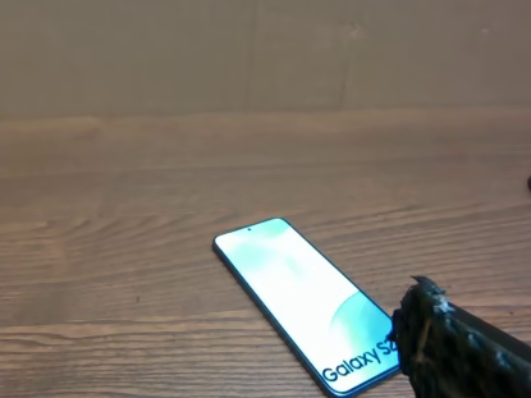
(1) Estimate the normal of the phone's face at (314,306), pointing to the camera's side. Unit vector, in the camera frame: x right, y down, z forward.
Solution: (0.10, -0.81, -0.57)
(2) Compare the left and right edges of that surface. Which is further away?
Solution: the right edge
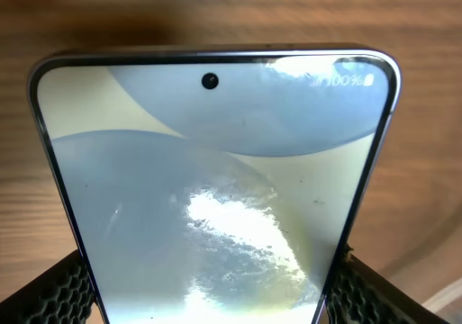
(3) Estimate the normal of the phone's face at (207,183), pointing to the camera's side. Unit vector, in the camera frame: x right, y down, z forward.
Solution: (0.08, 0.49, -0.87)
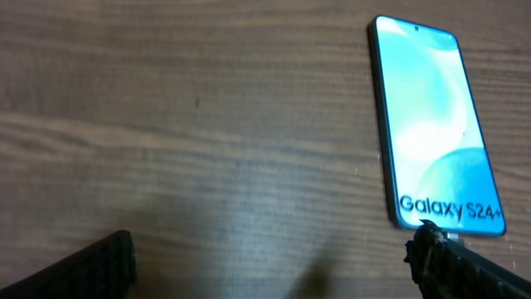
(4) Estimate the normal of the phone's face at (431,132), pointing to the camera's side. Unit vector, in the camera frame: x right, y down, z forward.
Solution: (0.19, -0.34, -0.92)
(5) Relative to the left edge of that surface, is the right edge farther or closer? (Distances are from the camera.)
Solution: farther
